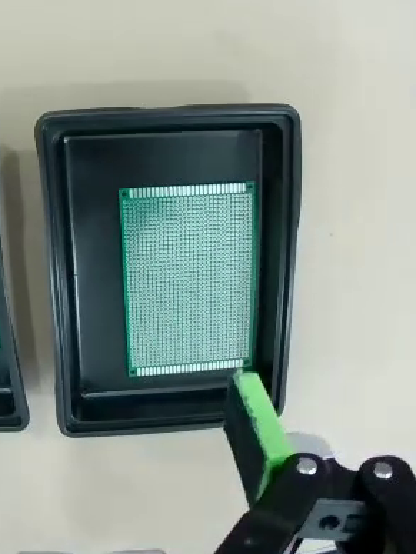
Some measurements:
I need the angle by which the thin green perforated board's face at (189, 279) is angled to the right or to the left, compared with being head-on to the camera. right by 11 deg
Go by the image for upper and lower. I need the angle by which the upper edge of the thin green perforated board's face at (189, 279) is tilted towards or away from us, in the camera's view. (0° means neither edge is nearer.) towards by 19 deg
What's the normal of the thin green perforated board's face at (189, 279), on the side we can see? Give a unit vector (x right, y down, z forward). [0.21, 0.32, -0.92]
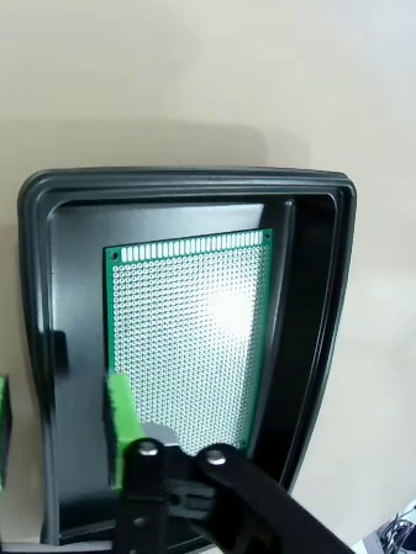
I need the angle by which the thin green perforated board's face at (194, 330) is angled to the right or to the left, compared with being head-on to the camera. right by 34 deg
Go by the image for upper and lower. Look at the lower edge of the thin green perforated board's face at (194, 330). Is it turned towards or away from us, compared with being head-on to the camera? away
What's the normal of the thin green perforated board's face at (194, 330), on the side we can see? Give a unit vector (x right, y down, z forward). [0.54, 0.27, -0.79]
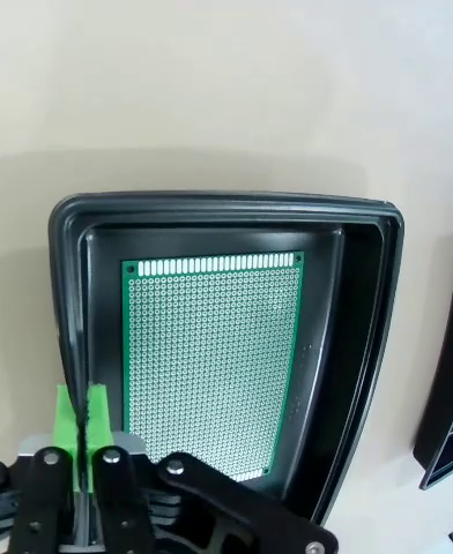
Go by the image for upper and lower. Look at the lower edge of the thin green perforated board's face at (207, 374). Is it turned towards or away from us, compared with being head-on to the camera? away
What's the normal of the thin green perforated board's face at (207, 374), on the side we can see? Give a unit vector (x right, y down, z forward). [0.42, 0.26, -0.87]
